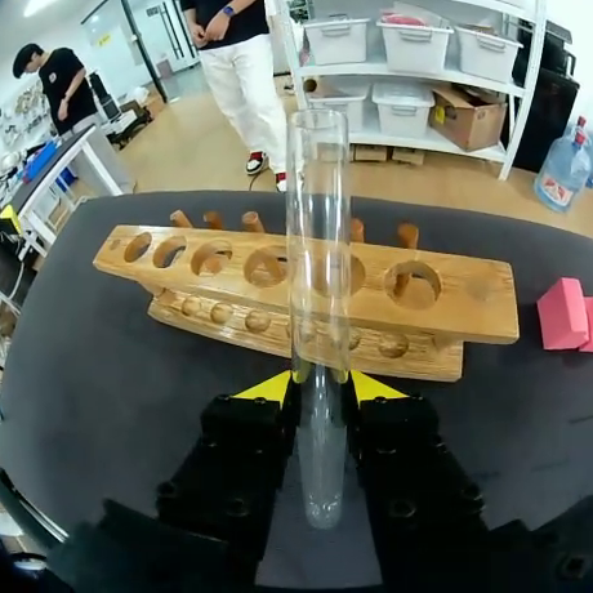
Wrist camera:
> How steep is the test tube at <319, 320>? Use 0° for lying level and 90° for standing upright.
32 degrees
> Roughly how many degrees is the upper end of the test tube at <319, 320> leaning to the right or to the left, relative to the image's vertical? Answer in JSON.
{"direction": "left", "degrees": 1}
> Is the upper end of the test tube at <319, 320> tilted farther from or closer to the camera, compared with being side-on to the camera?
closer
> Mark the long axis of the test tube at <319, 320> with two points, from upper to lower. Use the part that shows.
<316, 109> and <327, 528>
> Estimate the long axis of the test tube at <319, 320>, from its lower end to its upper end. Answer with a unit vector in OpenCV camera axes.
[-0.03, -0.99, -0.10]
